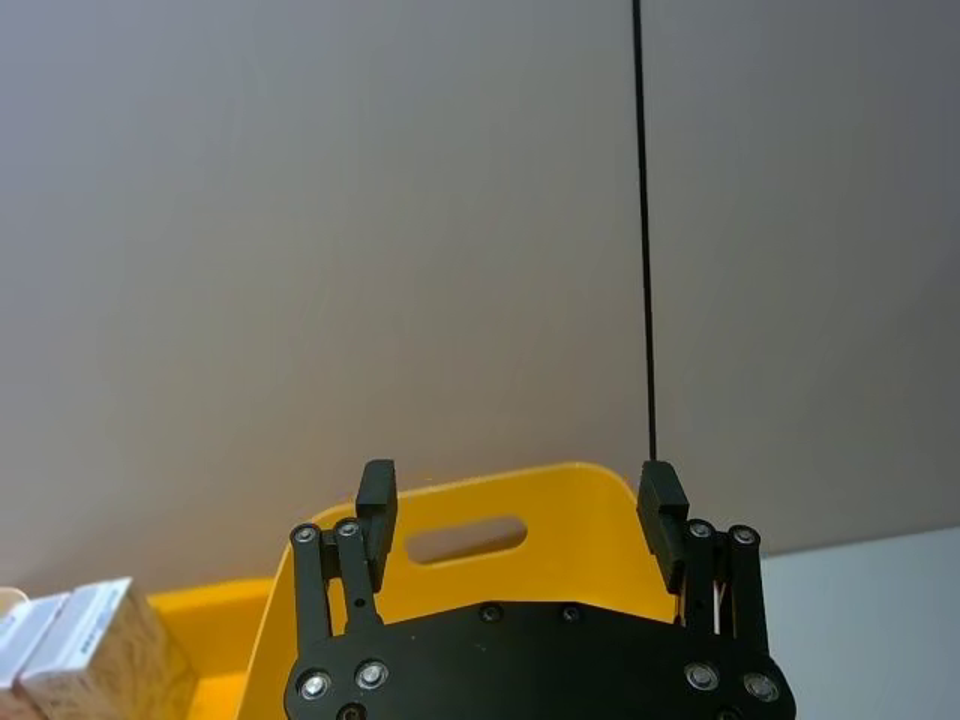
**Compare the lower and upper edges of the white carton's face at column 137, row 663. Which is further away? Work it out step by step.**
Normal (right, down, forward): x=0.98, y=-0.20, z=0.02
Result: The upper edge.

